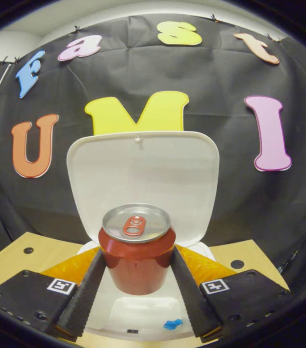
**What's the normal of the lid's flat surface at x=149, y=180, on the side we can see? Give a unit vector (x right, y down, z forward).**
[0.04, 0.25, -0.97]

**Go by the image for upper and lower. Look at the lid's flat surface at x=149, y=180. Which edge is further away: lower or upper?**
Lower

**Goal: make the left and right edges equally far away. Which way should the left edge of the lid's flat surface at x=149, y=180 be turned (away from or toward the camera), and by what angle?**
Turn it 1° away from the camera

